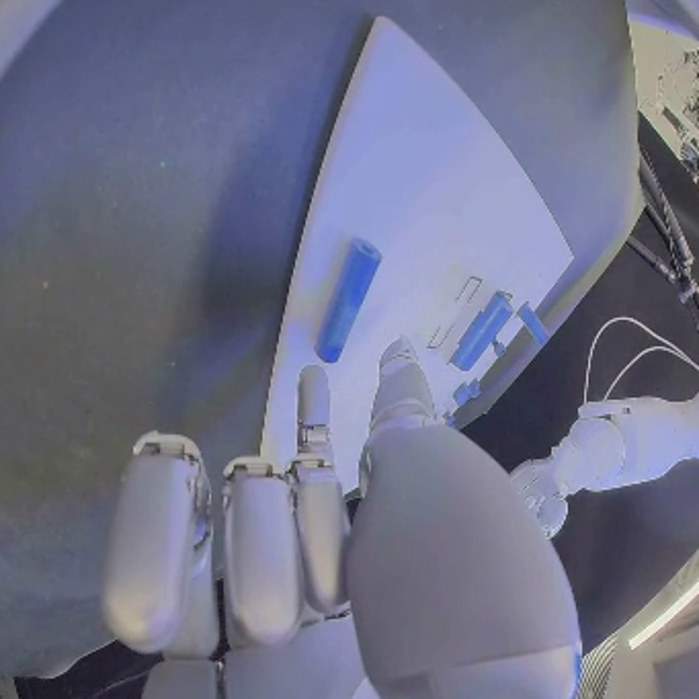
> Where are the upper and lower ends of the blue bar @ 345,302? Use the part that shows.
369,243 and 323,360
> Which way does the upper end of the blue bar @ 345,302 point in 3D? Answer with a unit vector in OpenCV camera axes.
[0.39, -0.73, -0.56]
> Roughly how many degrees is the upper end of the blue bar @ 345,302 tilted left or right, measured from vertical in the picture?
right by 22 deg
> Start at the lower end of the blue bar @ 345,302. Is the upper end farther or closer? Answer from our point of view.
closer
